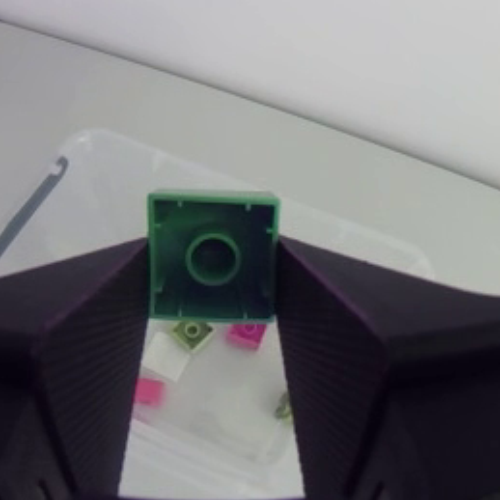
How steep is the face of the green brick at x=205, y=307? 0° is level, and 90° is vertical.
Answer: 41 degrees.
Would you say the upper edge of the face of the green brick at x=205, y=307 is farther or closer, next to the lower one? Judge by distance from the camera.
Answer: Closer.
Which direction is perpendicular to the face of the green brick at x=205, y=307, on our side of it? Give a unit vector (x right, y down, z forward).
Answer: x=0.07, y=0.23, z=-0.97
